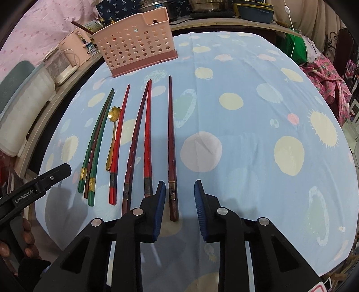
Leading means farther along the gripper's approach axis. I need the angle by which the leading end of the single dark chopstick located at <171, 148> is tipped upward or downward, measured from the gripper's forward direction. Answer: 45 deg upward.
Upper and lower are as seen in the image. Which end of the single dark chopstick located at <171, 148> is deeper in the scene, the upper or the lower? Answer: The upper end.
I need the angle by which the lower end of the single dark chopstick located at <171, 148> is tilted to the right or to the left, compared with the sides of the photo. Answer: 1 deg to the right.
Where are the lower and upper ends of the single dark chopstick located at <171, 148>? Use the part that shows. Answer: <174, 221> and <170, 75>
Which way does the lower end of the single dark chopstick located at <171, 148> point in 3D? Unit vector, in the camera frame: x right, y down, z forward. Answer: x=0.05, y=0.85, z=-0.53
